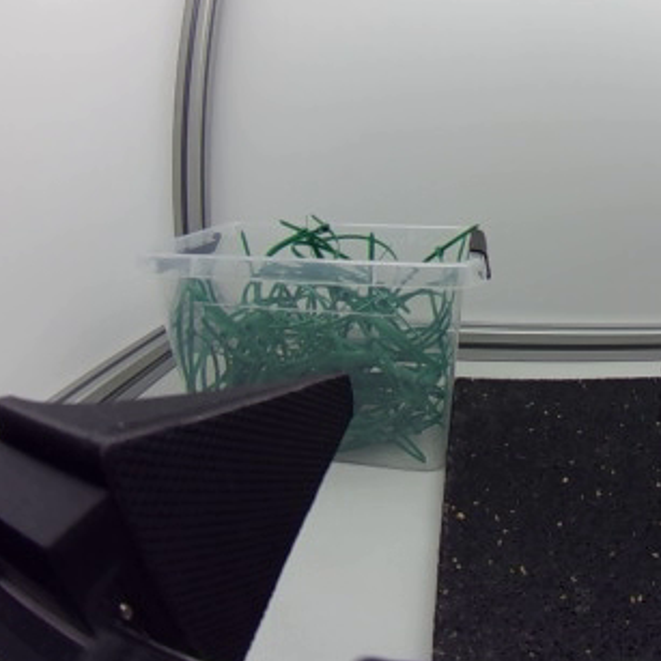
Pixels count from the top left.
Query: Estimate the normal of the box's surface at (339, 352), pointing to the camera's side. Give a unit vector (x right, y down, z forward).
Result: (-0.29, 0.43, -0.86)
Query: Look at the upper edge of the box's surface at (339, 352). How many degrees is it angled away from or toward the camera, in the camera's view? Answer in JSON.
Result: {"direction": "toward", "degrees": 29}
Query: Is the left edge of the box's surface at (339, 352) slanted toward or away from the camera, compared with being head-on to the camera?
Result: away
